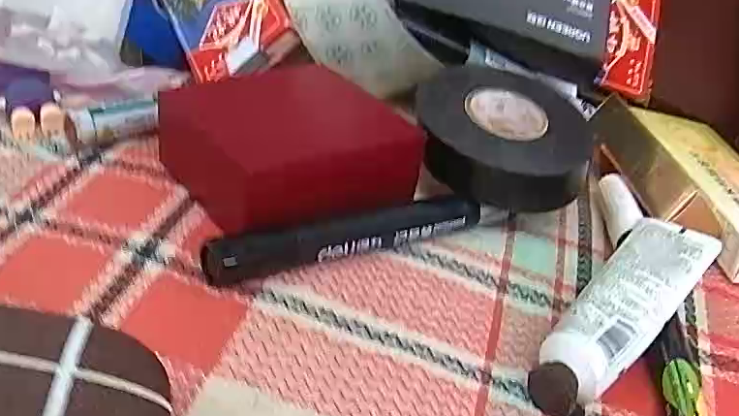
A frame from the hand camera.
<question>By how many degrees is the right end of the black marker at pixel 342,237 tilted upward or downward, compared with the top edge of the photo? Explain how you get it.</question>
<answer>Ends: right 481,209; left 201,267
Result: upward by 12 deg</answer>
